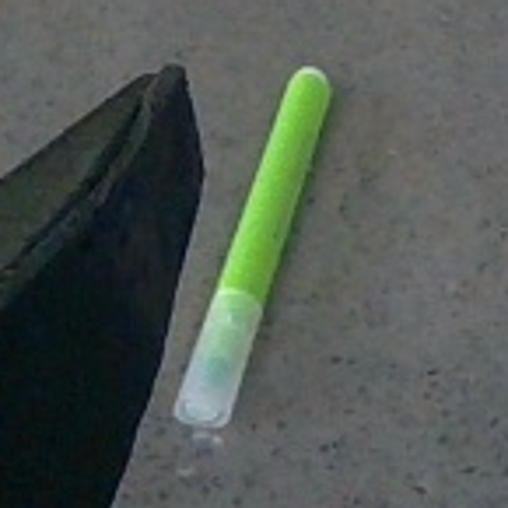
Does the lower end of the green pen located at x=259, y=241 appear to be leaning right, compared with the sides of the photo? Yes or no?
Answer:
No
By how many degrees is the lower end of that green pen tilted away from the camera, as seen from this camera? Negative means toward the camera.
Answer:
-40
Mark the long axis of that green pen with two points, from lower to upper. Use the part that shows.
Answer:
x=197, y=427 and x=317, y=69
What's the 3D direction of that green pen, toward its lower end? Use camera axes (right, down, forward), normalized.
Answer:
(-0.23, 0.75, -0.62)
